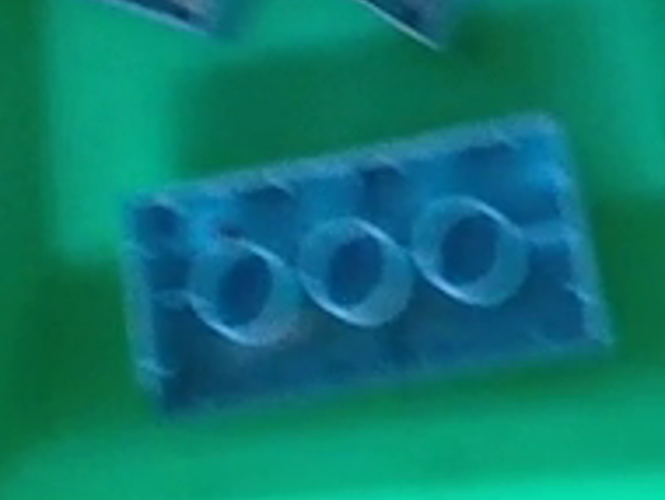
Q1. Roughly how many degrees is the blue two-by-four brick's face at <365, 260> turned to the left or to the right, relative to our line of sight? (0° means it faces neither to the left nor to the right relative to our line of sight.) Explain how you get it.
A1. Normal (right, down, forward): [-0.23, 0.00, -0.97]
Result: To the left by 12°

